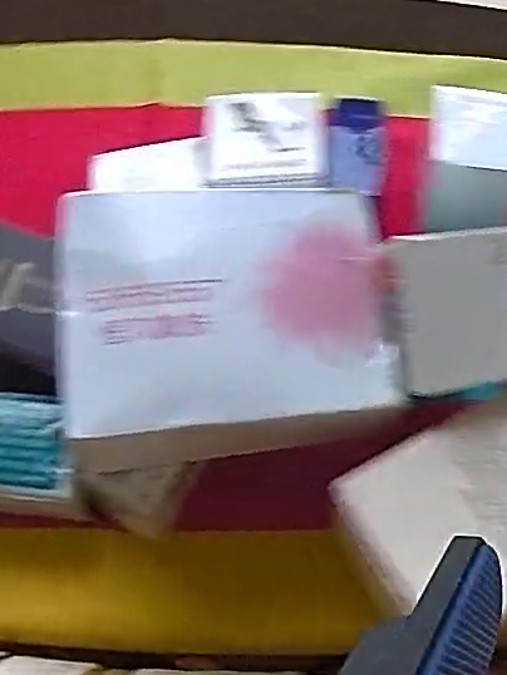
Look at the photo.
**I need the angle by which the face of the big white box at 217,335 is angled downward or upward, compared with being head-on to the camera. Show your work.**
Normal (right, down, forward): [0.12, -0.39, -0.91]
Result: 23° up

